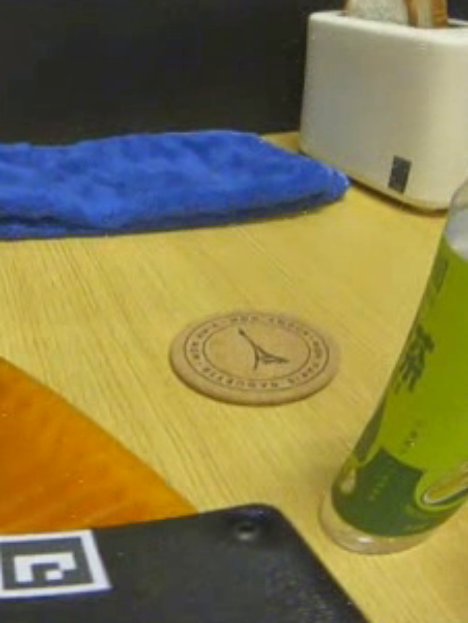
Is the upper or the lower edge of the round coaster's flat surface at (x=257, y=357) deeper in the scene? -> upper
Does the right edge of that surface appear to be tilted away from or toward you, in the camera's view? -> away
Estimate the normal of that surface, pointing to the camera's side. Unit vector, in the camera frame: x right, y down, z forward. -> x=0.13, y=-0.83, z=-0.55
